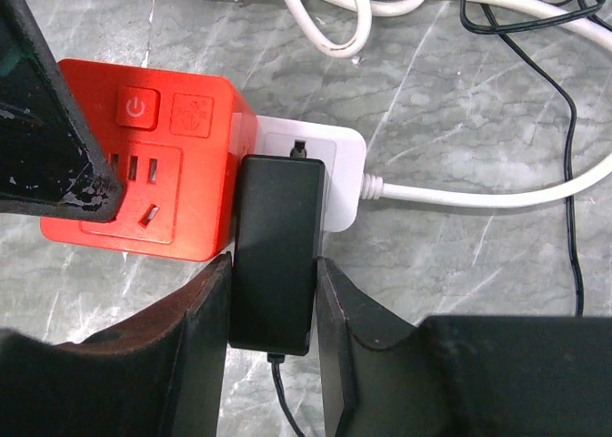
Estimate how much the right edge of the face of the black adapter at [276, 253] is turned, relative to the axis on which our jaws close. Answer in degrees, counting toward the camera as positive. 3
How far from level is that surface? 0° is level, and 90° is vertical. 3°
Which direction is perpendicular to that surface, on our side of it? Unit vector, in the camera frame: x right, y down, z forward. (-0.02, 0.04, -1.00)
